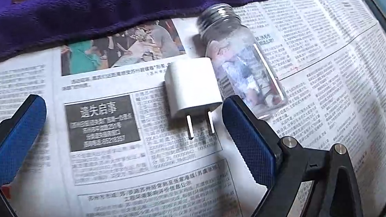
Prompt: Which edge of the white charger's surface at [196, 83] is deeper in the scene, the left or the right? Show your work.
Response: Normal (right, down, forward): x=0.23, y=-0.27, z=-0.93
Result: Right.

